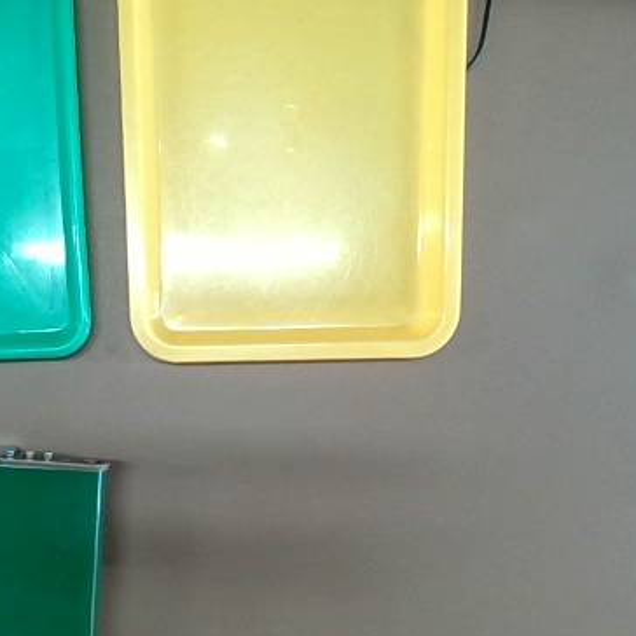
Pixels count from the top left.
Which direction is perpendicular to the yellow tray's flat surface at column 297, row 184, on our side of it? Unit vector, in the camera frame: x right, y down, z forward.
x=0.16, y=-0.02, z=-0.99

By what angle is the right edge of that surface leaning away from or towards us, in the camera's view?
8° away from us

